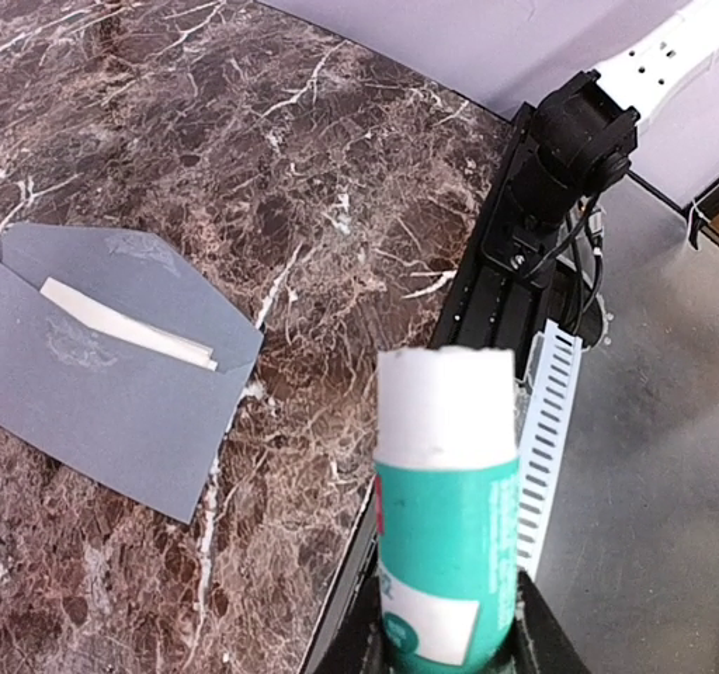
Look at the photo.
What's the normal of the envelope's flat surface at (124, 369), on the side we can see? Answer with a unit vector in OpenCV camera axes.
x=0.27, y=-0.44, z=-0.86
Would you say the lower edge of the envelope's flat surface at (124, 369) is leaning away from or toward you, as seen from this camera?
Toward
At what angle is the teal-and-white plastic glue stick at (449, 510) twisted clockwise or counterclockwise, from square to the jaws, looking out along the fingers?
0°
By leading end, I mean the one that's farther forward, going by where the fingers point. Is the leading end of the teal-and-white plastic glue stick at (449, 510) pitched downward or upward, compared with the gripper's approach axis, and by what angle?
Up by 64°
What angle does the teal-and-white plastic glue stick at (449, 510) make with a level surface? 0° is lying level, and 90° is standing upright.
24°
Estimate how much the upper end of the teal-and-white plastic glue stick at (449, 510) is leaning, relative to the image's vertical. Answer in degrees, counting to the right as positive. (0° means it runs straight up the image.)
-1
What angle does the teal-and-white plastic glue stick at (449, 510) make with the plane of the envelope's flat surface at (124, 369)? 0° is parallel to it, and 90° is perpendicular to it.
24°
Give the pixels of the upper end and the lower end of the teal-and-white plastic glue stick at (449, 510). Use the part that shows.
(446, 347) and (451, 673)
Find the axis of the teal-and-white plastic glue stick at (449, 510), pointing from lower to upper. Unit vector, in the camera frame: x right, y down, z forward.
x=-0.01, y=-1.00, z=0.04
